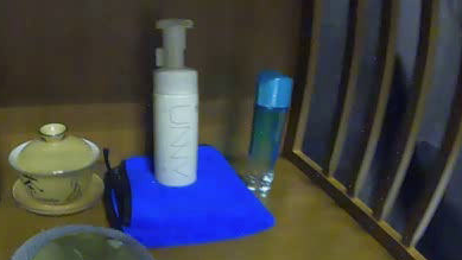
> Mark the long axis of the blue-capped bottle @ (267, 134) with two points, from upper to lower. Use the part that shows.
(277, 71) and (253, 197)
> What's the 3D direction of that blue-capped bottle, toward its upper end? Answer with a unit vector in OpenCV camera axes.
(0.13, -0.92, -0.38)
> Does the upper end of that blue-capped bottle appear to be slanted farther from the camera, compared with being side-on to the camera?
no
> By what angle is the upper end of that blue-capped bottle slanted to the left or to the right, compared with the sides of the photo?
11° to the right
